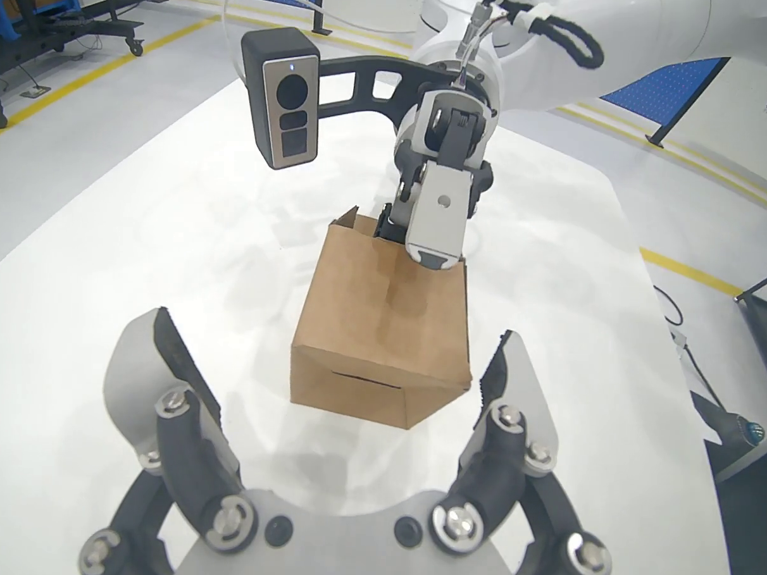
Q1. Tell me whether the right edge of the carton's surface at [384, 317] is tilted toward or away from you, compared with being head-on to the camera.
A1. Away from me

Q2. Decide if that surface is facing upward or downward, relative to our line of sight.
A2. Upward

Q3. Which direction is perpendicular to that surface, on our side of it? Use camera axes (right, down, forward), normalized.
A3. x=0.25, y=-0.59, z=-0.76

